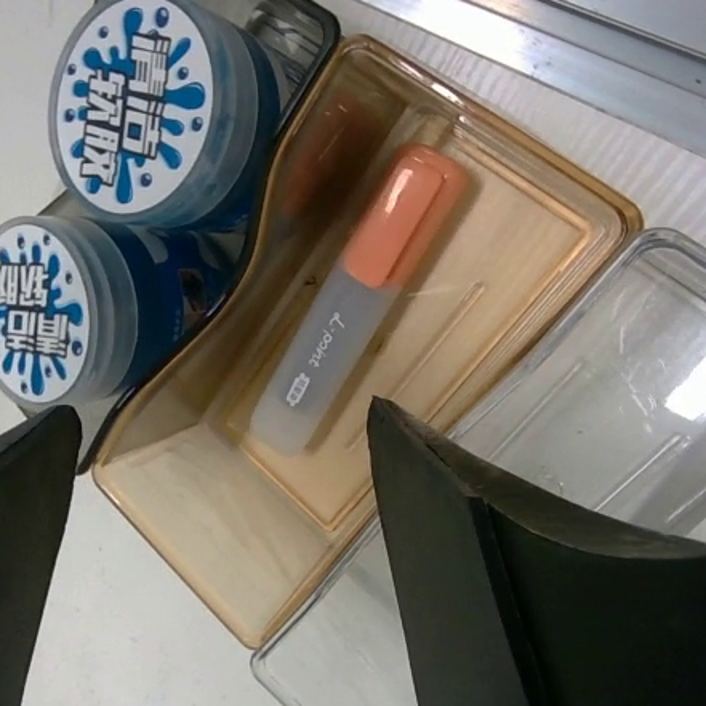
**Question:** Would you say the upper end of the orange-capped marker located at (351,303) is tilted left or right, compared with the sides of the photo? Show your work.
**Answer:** Ends: upper (439,152); lower (268,445)
Result: Right.

